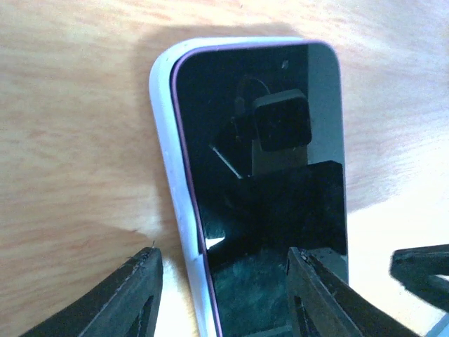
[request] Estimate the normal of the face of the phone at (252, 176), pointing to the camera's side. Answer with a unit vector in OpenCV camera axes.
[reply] x=0.48, y=0.13, z=-0.86
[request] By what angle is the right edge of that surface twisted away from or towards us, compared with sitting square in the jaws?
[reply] 29° away
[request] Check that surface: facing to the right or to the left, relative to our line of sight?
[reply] right
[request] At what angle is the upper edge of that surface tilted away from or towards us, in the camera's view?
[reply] 11° towards
